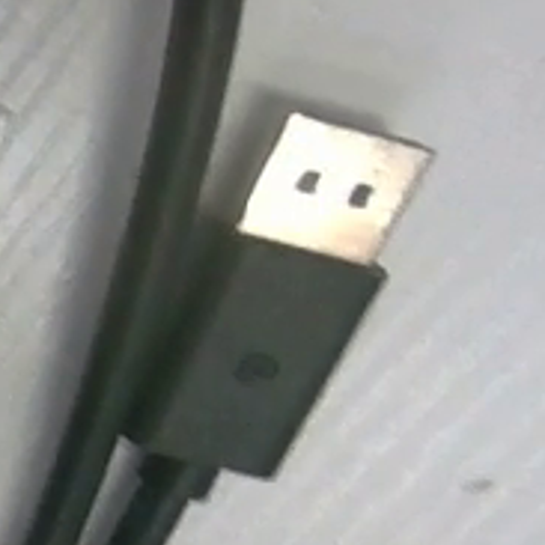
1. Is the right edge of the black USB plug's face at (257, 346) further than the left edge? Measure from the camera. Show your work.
Normal (right, down, forward): x=0.37, y=0.29, z=-0.88
Result: Yep
